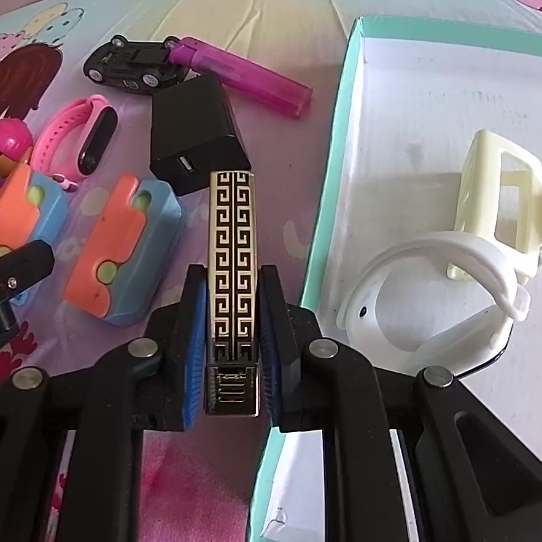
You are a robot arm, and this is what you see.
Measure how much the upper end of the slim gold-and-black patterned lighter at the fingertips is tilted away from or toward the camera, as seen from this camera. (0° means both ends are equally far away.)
away from the camera by 7 degrees
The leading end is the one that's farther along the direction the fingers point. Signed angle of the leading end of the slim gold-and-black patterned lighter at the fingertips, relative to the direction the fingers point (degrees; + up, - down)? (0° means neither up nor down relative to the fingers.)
52
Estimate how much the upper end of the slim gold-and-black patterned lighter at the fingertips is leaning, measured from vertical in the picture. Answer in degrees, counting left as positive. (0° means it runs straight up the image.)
-1
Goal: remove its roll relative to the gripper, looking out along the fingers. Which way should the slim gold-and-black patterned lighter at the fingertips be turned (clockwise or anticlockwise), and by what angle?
turn it anticlockwise by 1 degree
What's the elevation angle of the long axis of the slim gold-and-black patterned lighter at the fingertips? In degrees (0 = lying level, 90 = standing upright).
9 degrees
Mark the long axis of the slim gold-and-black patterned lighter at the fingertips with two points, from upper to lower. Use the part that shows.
(233, 169) and (231, 416)
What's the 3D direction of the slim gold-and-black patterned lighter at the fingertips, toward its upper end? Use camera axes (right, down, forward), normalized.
(-0.02, -0.99, 0.16)
